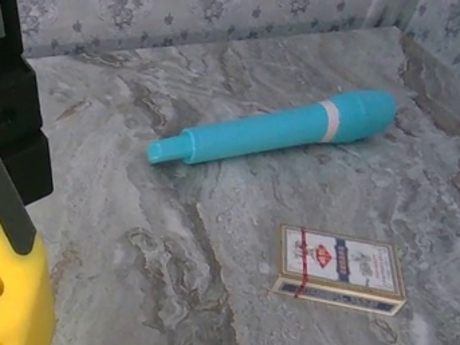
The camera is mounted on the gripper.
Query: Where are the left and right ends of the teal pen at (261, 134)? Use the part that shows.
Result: (148, 156) and (396, 107)
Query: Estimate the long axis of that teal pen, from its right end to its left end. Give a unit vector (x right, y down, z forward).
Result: (-0.88, 0.15, -0.45)
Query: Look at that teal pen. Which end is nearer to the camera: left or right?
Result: left
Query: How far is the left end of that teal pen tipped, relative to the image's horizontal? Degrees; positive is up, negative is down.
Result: -11
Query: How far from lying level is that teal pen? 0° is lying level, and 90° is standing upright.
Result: 4 degrees
